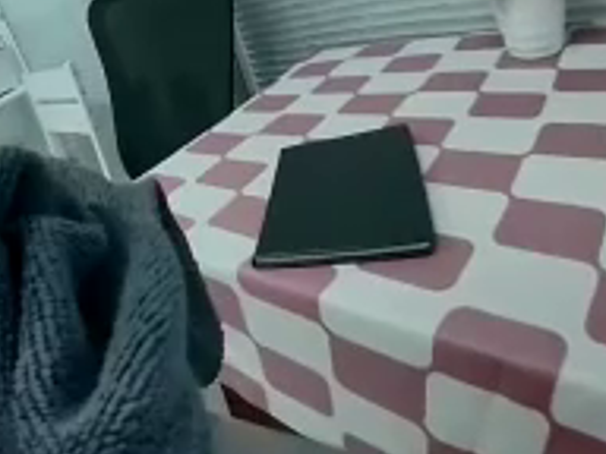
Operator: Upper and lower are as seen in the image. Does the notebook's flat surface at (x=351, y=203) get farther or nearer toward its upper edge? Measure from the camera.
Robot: farther
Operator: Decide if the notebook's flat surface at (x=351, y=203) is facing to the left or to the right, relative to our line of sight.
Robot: left
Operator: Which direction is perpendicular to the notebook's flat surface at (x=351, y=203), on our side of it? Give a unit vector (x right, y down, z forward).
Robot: (-0.18, -0.81, -0.56)
